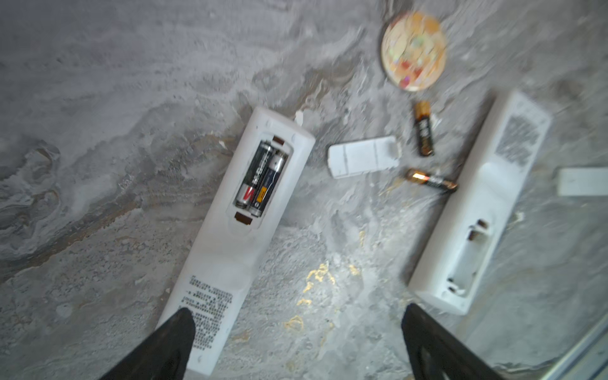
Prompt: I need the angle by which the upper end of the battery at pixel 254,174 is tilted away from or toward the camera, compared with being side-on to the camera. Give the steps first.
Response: Ends: upper 269,142; lower 239,207
Axis, lower to upper (right, down, forward): x=0.43, y=-0.90, z=0.06
Result: away from the camera by 1°

